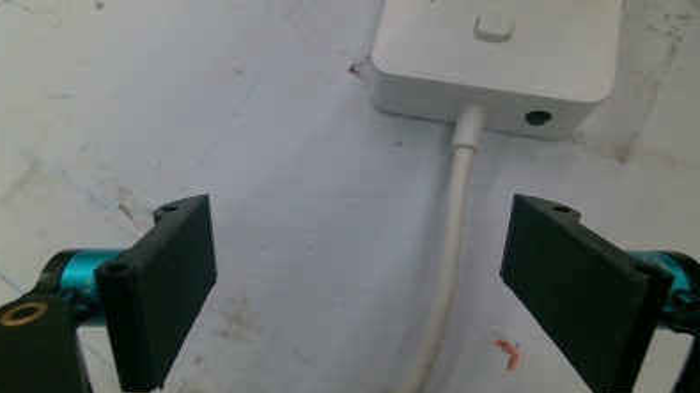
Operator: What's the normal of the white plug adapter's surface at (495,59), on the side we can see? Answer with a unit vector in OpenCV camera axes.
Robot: (-0.07, -0.30, -0.95)
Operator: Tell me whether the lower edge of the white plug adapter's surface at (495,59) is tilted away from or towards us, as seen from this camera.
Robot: towards
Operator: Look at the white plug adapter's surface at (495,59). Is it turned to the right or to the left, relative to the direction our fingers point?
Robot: left
